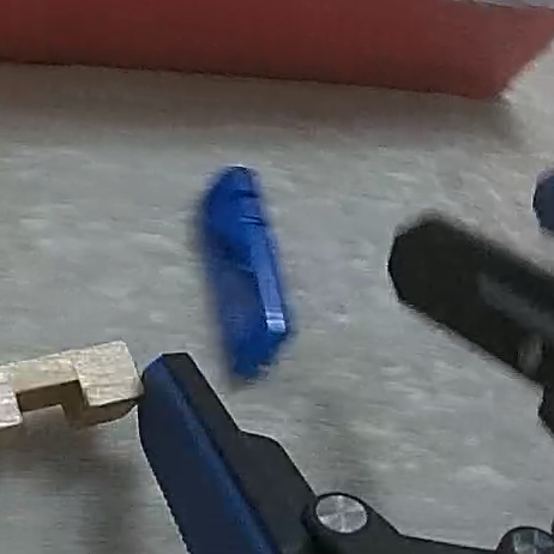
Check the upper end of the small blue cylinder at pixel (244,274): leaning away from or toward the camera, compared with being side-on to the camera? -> Away.
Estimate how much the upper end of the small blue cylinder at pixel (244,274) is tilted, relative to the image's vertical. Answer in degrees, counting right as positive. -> -13
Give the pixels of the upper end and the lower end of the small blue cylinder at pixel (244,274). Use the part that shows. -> (218,168) and (266,379)
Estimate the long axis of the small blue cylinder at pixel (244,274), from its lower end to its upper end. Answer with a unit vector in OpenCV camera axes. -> [-0.23, -0.86, 0.45]
